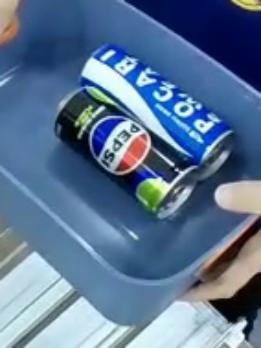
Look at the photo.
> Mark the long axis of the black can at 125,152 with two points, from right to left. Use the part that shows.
187,200 and 61,105
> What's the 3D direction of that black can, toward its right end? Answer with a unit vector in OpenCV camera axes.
[0.77, 0.59, -0.26]
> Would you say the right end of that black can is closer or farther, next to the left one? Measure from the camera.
closer
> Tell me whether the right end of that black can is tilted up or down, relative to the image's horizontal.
down
